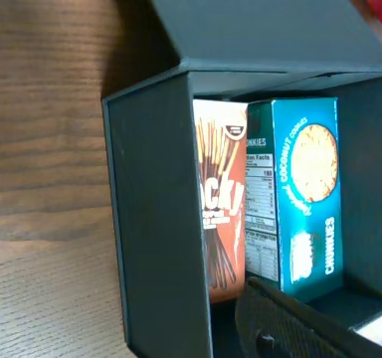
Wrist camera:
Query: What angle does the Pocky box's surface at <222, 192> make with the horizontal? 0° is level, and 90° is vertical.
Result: 1 degree
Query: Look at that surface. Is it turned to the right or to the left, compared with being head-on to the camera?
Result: To the right
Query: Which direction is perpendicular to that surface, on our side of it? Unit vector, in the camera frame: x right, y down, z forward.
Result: [0.67, 0.05, -0.74]
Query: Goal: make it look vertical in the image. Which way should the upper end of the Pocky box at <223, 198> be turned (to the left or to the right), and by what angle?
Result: Turn it to the right by 2 degrees
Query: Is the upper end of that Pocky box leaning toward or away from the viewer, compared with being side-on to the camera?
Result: Toward the viewer
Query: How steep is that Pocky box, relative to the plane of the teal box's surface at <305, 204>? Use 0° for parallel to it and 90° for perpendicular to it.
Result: 1 degree
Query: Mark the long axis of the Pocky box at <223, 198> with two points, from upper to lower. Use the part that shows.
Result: <220, 96> and <227, 303>
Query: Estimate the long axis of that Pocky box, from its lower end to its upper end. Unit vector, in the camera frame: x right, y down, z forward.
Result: [-0.04, -0.99, -0.11]
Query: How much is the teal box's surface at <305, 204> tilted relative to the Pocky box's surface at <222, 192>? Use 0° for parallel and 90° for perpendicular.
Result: 2 degrees
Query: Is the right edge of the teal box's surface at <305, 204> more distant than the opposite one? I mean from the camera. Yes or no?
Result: Yes
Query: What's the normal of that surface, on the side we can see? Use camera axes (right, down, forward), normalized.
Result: [0.65, 0.03, -0.76]
